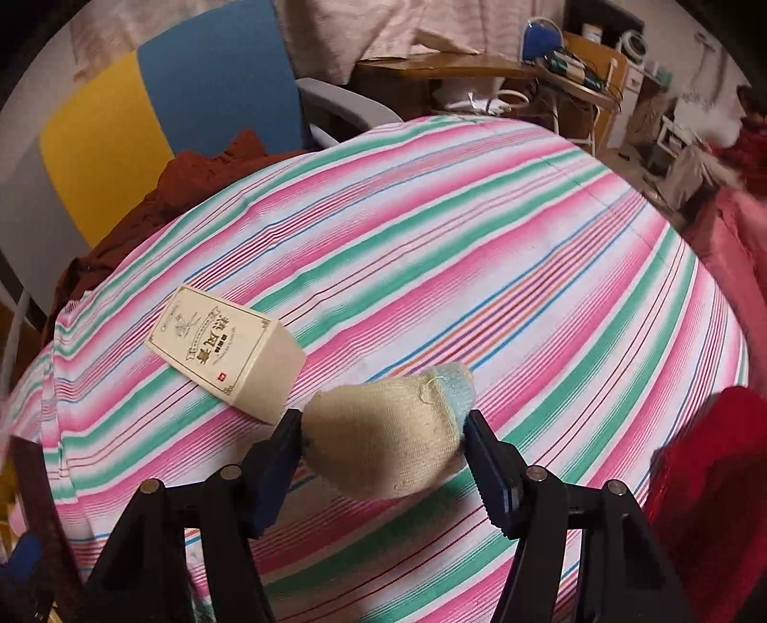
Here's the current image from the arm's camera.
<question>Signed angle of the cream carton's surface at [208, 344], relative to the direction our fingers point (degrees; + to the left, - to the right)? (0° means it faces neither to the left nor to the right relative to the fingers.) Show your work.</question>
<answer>Normal (right, down, forward): (-0.08, -0.52, -0.85)
Fingers: (-0.01, -0.18, 0.98)
Result: 7</answer>
